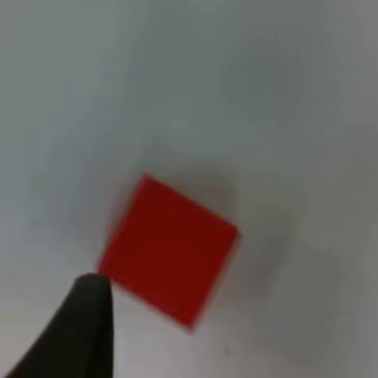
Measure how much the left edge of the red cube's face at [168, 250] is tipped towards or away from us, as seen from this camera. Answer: towards by 1°
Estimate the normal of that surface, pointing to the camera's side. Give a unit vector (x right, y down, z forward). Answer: x=0.05, y=-0.13, z=-0.99
